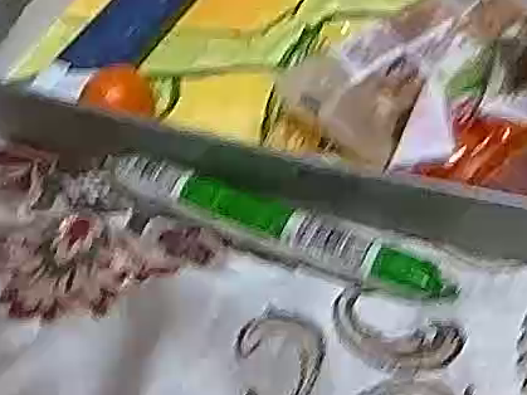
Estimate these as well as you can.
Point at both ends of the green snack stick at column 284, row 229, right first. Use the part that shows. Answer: column 459, row 292 and column 111, row 162
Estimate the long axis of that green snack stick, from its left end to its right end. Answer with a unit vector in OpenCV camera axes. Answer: x=0.87, y=0.32, z=-0.37
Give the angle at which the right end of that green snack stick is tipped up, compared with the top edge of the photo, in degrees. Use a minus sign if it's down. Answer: -20
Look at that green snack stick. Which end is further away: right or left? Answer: the left end
